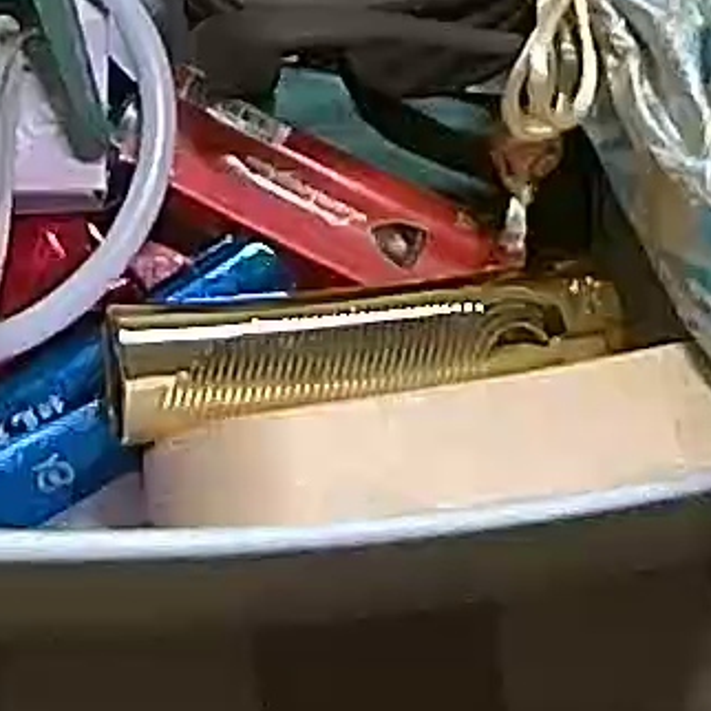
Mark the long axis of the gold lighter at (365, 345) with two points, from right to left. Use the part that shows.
(623, 299) and (106, 375)
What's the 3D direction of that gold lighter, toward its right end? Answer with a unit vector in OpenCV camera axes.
[0.94, -0.14, 0.31]
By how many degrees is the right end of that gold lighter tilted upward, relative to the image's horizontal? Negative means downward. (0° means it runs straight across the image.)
8
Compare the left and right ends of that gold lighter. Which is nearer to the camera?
the left end
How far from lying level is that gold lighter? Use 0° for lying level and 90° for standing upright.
2°
